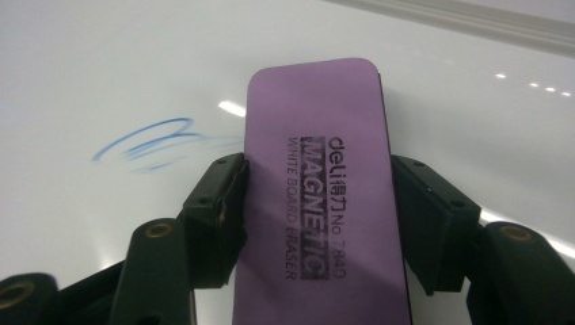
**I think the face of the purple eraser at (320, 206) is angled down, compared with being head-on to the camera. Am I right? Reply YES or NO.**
NO

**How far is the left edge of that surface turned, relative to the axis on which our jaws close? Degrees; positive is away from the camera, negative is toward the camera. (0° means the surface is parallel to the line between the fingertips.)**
9

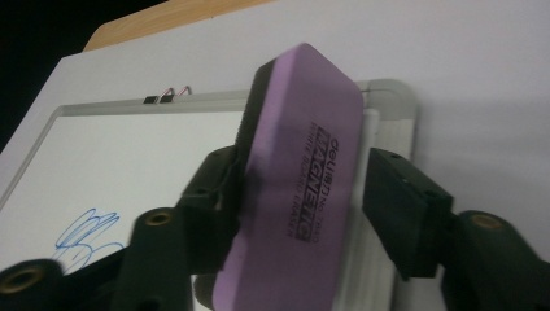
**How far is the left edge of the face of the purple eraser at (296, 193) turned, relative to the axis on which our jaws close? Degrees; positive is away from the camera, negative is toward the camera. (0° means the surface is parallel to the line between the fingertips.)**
-37

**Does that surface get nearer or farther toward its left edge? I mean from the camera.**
nearer

